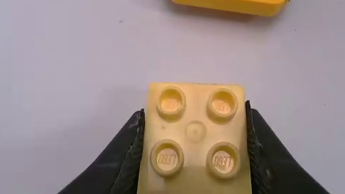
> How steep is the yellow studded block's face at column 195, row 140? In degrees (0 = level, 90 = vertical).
4 degrees.
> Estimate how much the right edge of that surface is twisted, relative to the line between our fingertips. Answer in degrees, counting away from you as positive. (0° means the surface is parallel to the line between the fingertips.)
0
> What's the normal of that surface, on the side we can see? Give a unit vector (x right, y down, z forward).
(-0.04, -0.25, -0.97)
